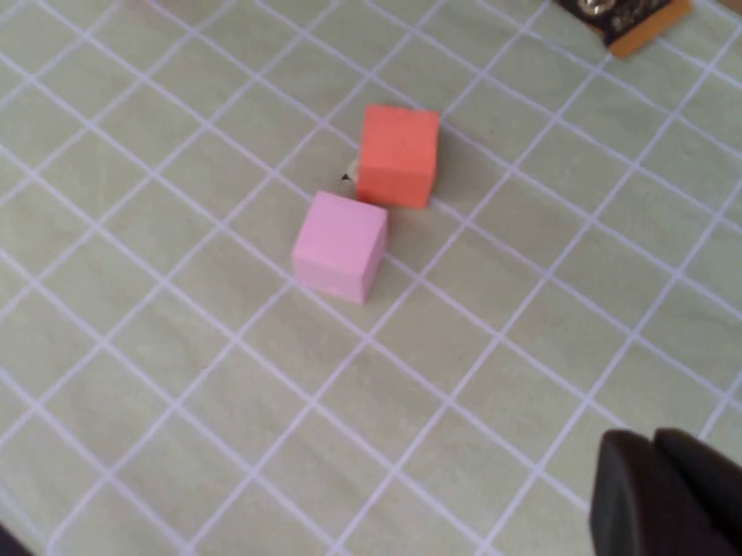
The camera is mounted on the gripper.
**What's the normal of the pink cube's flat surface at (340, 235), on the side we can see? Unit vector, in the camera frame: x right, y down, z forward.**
x=-0.02, y=-0.39, z=-0.92

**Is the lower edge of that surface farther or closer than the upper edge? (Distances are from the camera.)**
closer

